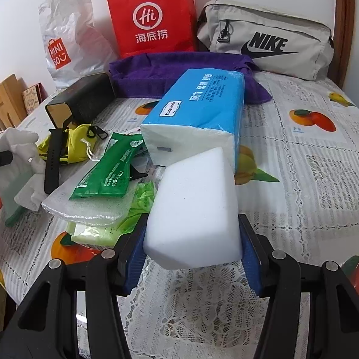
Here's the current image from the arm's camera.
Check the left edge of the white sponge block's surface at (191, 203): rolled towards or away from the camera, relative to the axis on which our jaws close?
away

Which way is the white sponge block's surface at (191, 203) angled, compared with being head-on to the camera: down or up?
up

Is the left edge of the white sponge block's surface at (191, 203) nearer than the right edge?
nope

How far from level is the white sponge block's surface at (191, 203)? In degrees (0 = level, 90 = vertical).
14 degrees

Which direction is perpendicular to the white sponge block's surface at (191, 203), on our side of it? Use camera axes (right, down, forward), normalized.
[-0.31, -0.72, -0.63]

